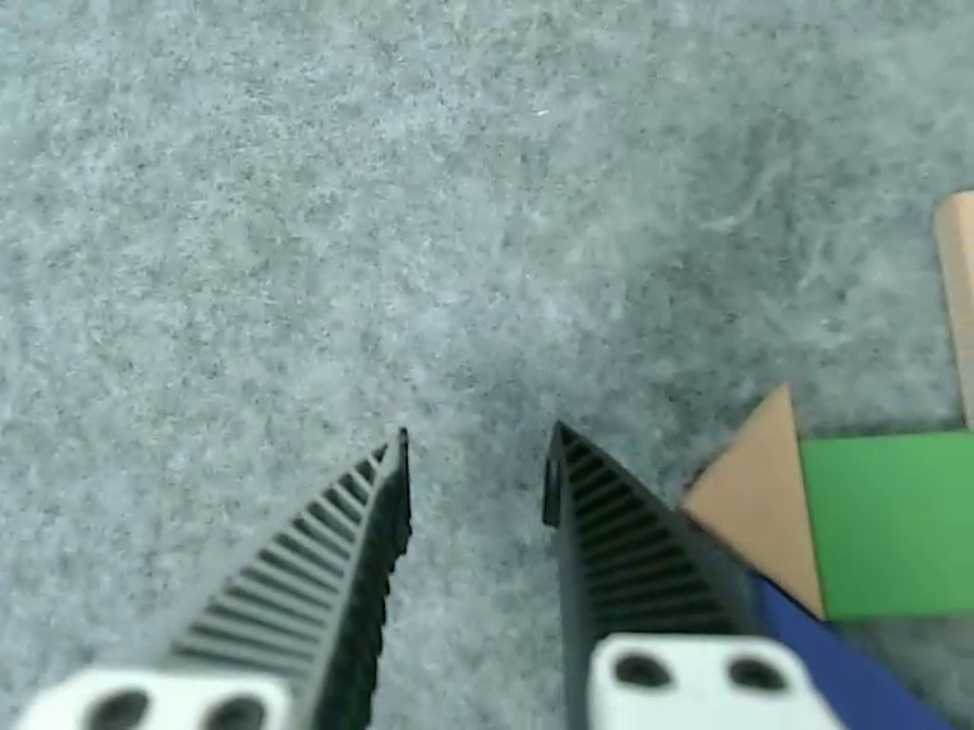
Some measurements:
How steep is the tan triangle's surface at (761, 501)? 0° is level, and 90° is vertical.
2 degrees

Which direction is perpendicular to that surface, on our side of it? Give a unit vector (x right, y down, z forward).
[-0.09, -0.23, -0.97]

